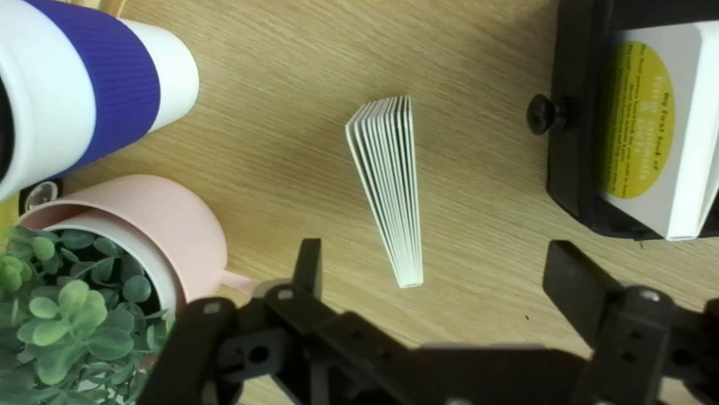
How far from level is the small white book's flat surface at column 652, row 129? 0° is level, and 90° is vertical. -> 77 degrees
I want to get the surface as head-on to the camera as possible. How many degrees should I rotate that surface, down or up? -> turn it 7 degrees up
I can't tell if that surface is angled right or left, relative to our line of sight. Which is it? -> left
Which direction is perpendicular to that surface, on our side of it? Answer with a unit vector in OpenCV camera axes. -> (-0.99, 0.14, -0.06)
